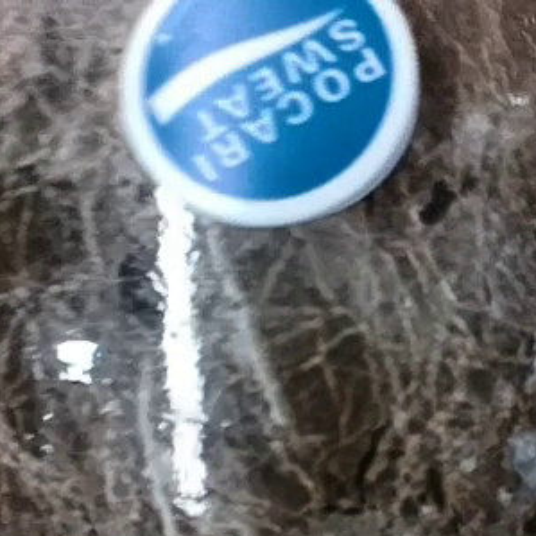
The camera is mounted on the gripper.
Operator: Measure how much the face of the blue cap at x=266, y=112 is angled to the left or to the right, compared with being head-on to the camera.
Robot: 10° left
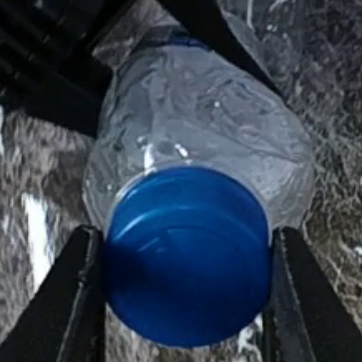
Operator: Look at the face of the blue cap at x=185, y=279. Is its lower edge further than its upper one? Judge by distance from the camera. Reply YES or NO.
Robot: YES
